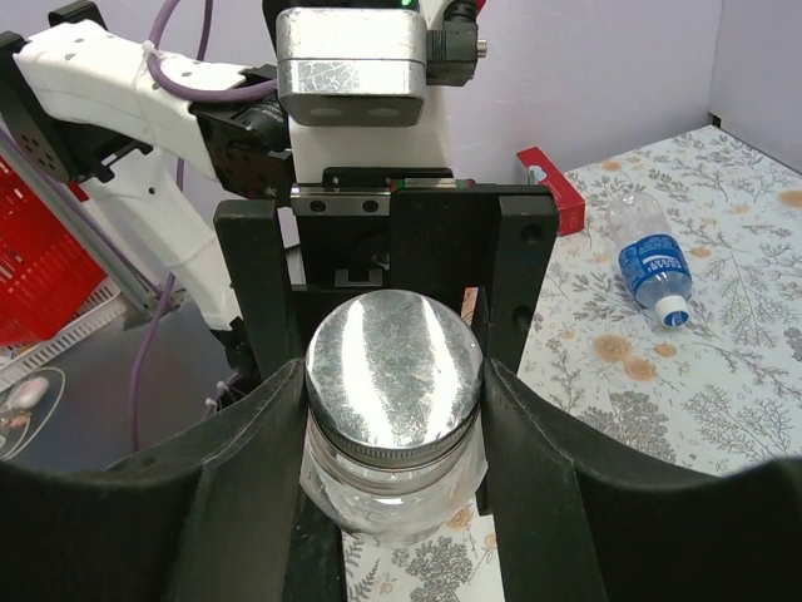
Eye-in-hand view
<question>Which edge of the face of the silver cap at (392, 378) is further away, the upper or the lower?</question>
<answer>Upper</answer>
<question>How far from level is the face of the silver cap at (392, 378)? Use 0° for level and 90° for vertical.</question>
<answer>18°</answer>
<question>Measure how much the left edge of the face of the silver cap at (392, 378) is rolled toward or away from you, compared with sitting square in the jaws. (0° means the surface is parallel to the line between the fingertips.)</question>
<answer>Toward by 1°</answer>
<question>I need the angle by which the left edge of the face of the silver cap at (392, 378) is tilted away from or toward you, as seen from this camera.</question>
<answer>0°</answer>
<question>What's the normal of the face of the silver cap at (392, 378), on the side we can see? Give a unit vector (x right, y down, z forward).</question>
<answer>(0.02, -0.63, -0.78)</answer>
